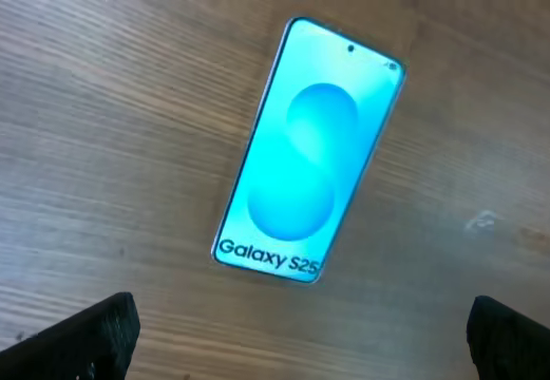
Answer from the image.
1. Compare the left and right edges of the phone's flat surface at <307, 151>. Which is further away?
Right
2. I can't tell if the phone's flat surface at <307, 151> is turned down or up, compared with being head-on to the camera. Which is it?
Down
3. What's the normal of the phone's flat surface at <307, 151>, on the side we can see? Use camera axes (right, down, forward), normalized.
x=0.08, y=0.31, z=-0.95
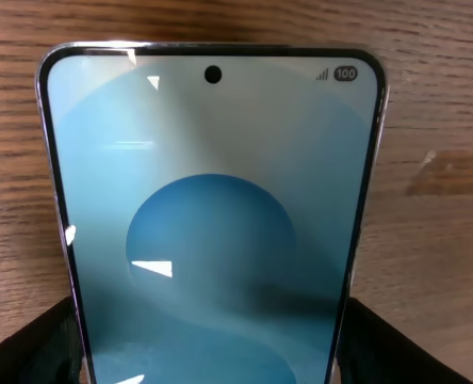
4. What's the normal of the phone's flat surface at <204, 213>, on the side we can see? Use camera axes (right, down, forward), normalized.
x=0.13, y=0.37, z=-0.92
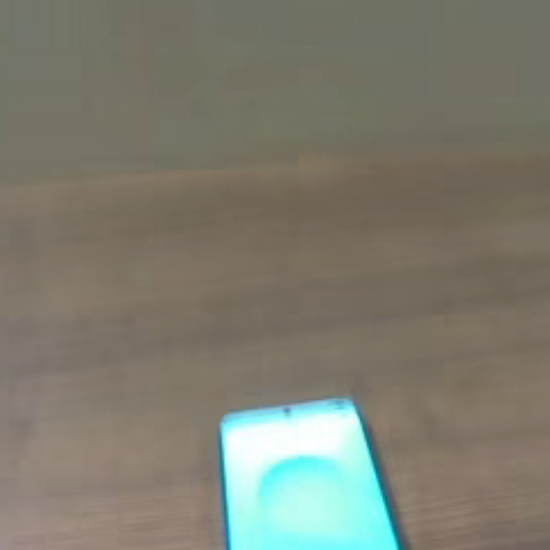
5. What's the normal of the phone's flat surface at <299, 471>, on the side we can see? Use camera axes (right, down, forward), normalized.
x=-0.07, y=-0.81, z=-0.58
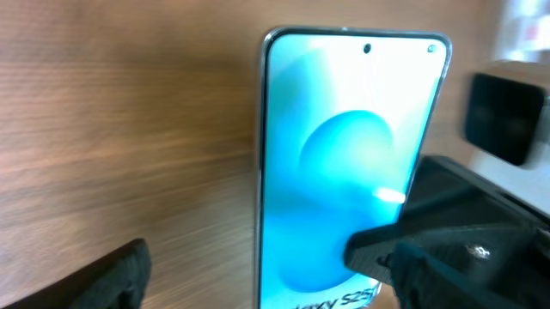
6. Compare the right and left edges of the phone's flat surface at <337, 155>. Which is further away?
Right
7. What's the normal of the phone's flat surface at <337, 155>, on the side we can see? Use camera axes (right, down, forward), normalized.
x=0.32, y=0.39, z=-0.86
